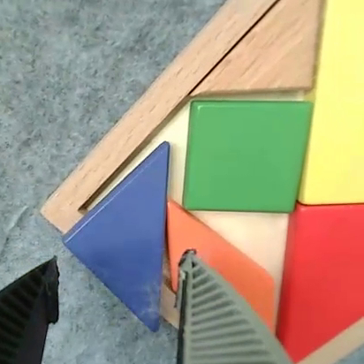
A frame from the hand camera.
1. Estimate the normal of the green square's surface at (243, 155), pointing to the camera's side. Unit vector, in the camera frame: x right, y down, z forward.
(0.12, 0.25, -0.96)
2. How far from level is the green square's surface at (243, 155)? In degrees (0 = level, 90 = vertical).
1 degree
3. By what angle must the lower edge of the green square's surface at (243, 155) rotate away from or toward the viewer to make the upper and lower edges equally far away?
turn it 12 degrees toward the viewer
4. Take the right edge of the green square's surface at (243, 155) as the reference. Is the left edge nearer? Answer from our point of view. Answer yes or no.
yes
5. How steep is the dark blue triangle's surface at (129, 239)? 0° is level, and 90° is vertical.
1 degree
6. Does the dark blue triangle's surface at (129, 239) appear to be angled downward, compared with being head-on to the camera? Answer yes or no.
yes
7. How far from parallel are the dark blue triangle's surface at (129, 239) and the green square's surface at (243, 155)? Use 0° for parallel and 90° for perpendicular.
1 degree
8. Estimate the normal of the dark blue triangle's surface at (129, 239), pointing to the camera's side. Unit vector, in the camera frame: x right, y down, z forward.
(0.13, 0.27, -0.96)
